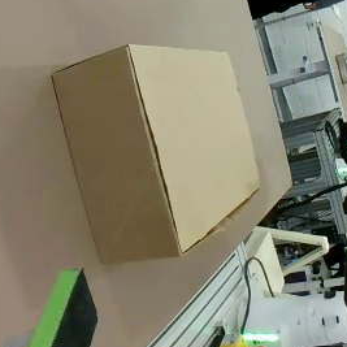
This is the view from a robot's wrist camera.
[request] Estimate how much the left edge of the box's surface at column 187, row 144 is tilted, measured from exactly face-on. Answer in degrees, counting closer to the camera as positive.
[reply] 63
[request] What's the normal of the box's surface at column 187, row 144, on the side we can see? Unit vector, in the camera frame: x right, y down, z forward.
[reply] (0.87, -0.14, -0.48)
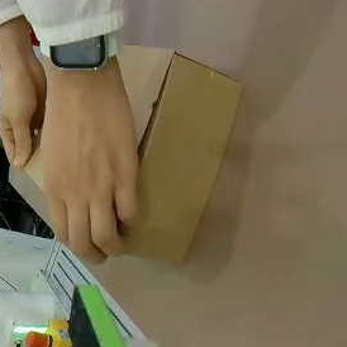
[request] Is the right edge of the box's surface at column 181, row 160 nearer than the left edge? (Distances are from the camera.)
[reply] nope
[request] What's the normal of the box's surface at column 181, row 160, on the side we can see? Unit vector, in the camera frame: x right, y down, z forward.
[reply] (0.52, 0.32, -0.79)
